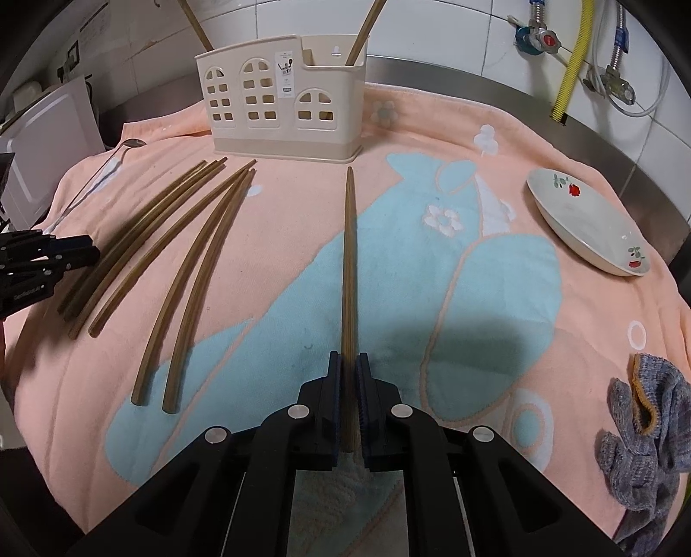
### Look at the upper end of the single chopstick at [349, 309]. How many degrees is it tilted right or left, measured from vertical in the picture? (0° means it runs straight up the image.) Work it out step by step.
Ends: upper [351, 166]; lower [347, 452]
Result: 1° right

